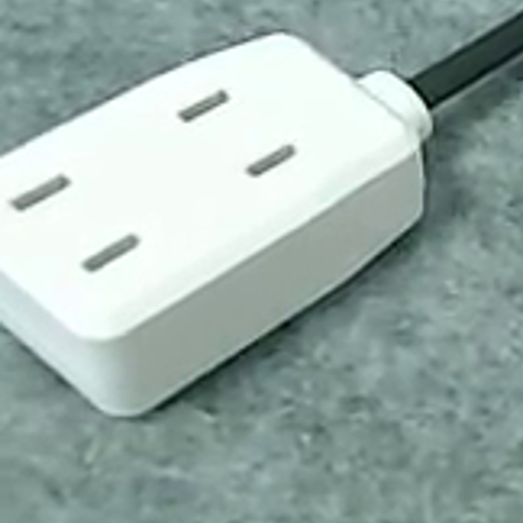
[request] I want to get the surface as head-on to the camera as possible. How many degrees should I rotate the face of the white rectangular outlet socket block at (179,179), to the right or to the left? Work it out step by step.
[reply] Normal (right, down, forward): (-0.09, -0.59, -0.80)
Result: turn it right by 9°
